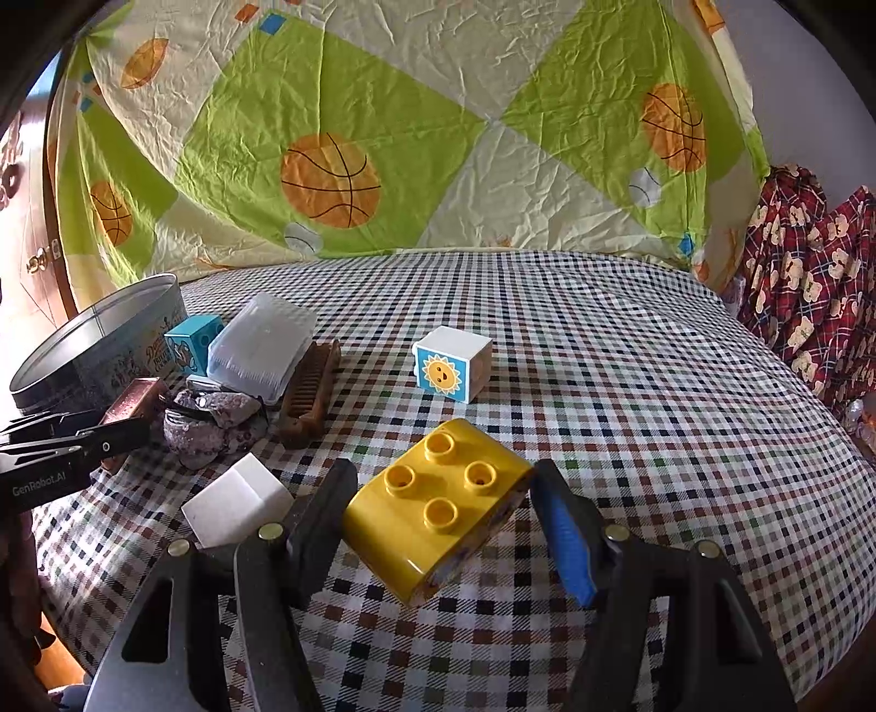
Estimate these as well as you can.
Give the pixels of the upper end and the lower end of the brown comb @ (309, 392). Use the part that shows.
(329, 337) and (291, 449)
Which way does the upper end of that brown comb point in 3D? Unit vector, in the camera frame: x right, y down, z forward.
[-0.10, -0.51, 0.85]
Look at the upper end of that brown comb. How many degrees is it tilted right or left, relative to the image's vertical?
19 degrees right.
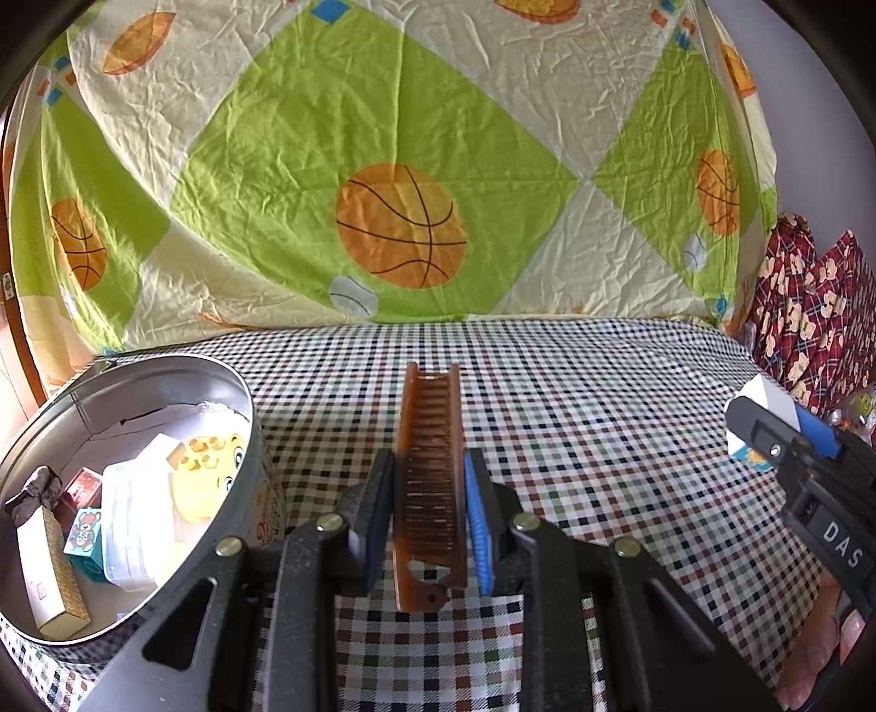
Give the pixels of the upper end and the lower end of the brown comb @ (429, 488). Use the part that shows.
(432, 363) and (426, 612)
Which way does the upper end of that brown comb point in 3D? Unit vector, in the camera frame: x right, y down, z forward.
[0.00, -0.79, 0.61]
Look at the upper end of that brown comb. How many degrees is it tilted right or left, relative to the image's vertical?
1 degree right.
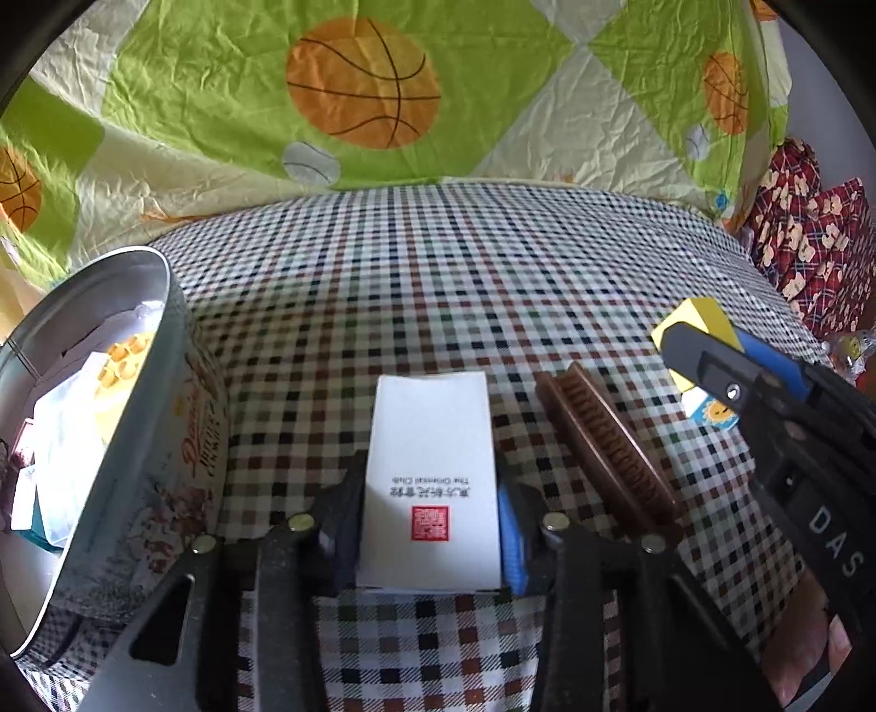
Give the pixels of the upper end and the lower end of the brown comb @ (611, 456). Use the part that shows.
(544, 369) and (671, 547)
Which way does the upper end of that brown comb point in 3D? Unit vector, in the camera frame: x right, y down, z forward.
[-0.40, -0.65, 0.64]
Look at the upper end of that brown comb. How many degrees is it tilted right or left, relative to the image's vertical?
35 degrees left.
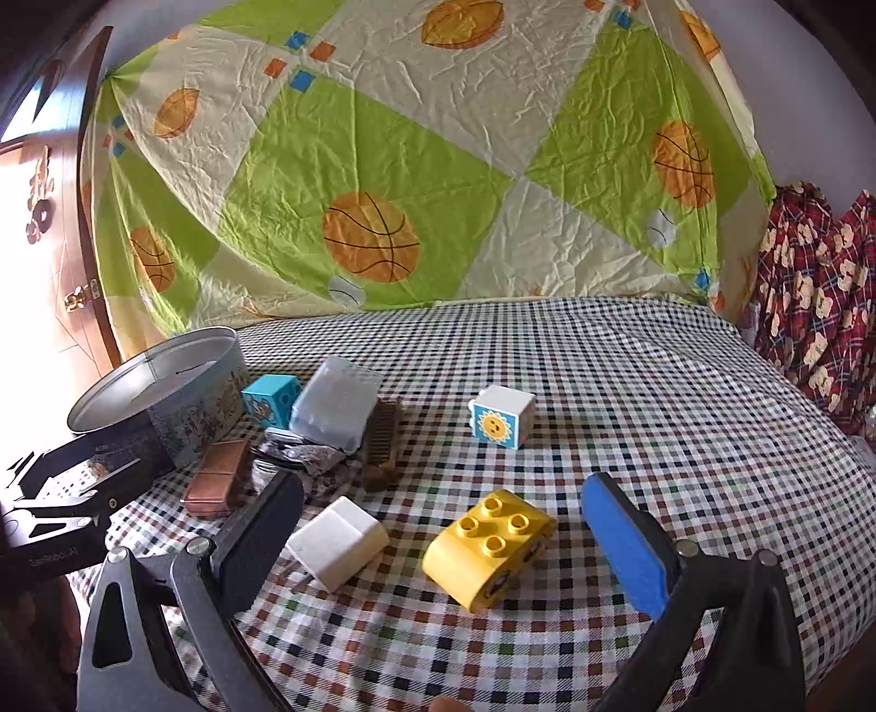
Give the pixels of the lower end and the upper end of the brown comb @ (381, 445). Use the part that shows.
(376, 492) and (387, 398)
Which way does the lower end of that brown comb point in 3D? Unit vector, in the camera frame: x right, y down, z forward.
[0.06, 0.41, -0.91]
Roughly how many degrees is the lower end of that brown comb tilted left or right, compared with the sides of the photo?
6 degrees left.
